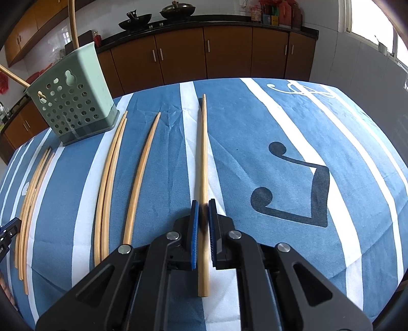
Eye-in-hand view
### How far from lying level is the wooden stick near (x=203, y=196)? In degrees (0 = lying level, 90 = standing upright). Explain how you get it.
Ends: upper (x=204, y=94); lower (x=203, y=297)
Axis, lower to upper (right, down, forward): (0.00, -0.79, 0.62)
Up: (-0.06, -0.62, -0.79)
Result: 0°

